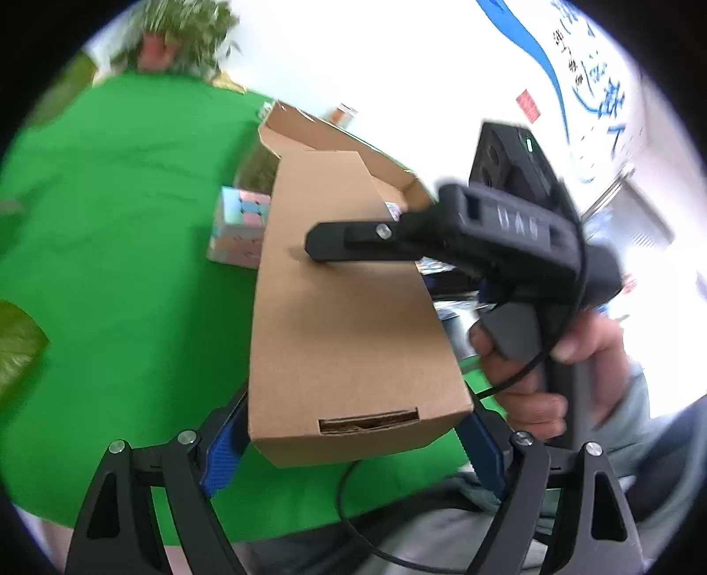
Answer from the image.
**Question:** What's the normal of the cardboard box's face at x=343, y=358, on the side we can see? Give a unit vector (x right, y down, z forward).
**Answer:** x=0.06, y=-0.66, z=-0.75

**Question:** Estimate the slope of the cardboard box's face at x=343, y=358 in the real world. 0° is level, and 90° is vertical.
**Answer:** 31 degrees

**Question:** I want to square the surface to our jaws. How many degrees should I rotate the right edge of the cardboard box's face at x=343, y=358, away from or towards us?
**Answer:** Turn it towards us by 3 degrees

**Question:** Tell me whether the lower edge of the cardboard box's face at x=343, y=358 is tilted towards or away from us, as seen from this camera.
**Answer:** Towards us

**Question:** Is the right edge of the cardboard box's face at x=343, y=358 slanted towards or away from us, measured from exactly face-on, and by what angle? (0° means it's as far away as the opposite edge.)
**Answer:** Away from us by 2 degrees

